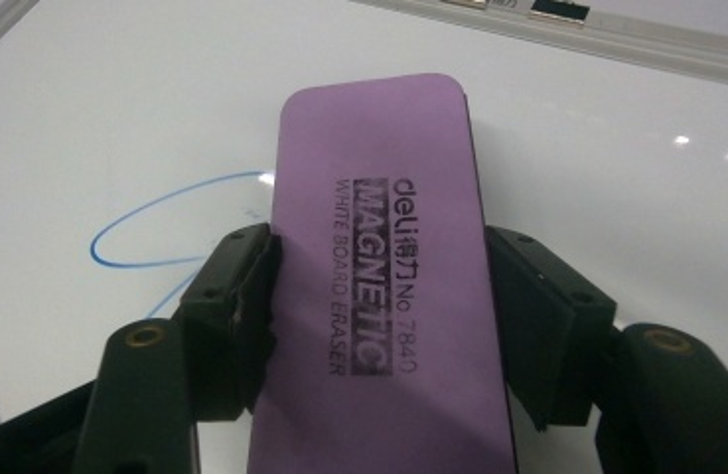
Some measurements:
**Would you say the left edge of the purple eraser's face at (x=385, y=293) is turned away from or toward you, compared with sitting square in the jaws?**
away

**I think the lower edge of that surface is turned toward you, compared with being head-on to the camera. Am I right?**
yes

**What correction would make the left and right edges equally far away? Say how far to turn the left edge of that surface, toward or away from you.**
turn it toward me by 3 degrees

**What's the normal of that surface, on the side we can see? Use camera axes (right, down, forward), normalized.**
(-0.09, -0.34, -0.93)

